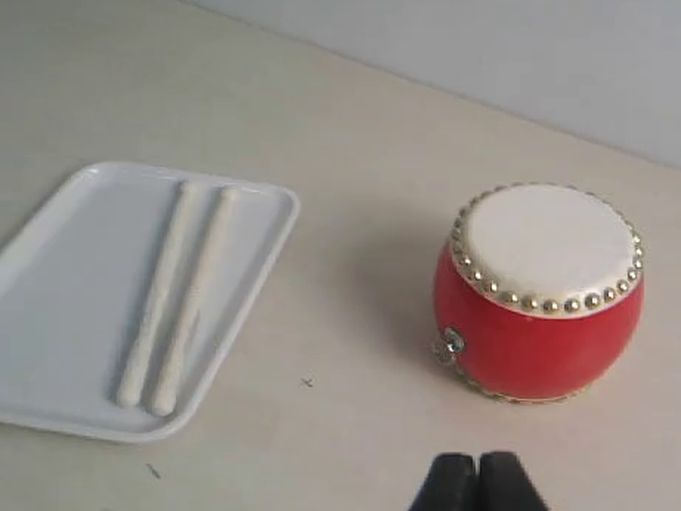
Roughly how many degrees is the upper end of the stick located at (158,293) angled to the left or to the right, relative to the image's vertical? right by 16 degrees
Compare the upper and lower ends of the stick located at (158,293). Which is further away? upper
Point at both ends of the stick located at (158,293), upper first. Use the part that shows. (190,182) and (124,406)
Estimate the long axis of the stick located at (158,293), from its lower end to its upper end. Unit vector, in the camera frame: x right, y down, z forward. (0.06, -0.71, 0.71)
